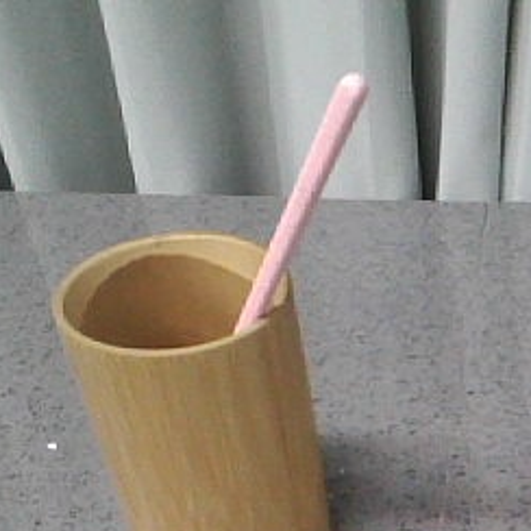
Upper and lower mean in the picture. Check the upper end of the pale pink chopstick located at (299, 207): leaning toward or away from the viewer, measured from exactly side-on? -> Toward the viewer.
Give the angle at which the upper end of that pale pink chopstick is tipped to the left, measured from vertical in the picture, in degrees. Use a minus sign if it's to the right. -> -24
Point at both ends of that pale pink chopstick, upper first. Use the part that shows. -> (359, 74) and (242, 335)
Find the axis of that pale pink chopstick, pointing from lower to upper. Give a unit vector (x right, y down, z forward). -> (0.31, -0.66, -0.68)
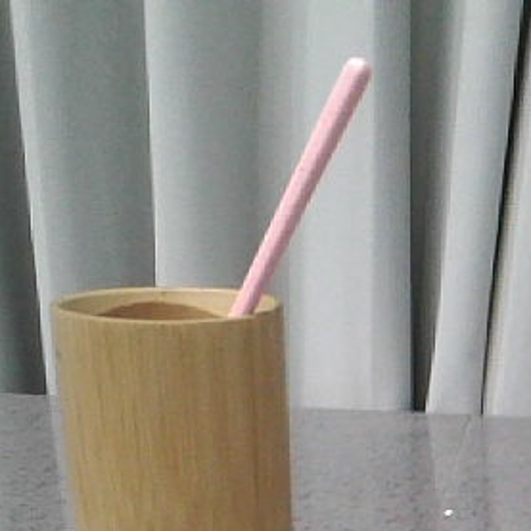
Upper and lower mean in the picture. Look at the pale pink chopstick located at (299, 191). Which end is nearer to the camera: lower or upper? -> The upper end.
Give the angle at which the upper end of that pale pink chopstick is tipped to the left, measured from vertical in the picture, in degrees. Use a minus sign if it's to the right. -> -26
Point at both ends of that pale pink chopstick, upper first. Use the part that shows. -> (363, 59) and (237, 318)
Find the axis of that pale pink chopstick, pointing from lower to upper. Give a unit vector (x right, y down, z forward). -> (0.41, -0.82, -0.39)
